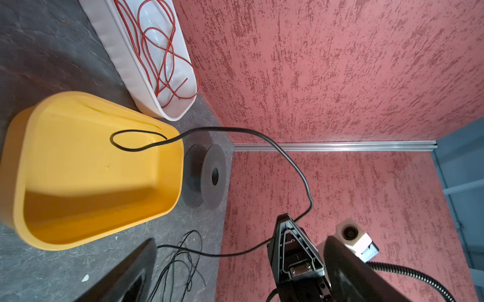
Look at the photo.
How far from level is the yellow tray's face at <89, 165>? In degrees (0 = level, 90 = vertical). 1 deg
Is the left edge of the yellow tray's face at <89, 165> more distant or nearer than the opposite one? Nearer
